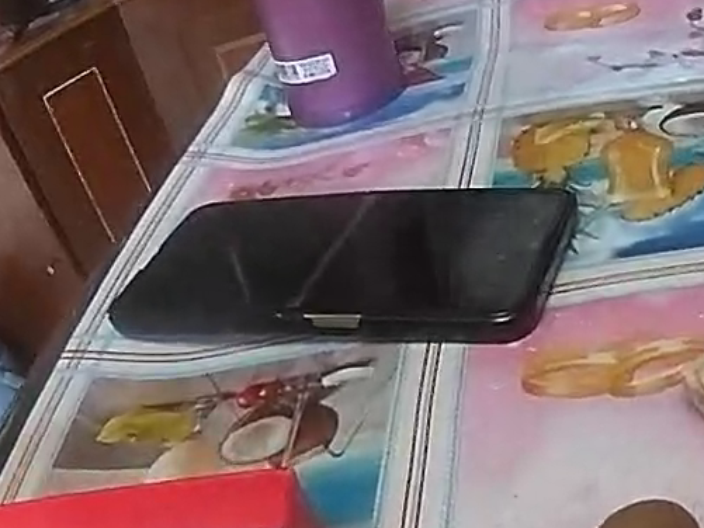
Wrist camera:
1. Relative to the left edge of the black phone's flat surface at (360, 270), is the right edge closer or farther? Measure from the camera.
closer
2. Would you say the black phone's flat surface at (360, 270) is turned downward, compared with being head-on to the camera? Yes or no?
no
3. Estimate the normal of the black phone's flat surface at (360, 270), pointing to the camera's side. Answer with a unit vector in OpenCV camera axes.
(-0.28, -0.79, -0.54)
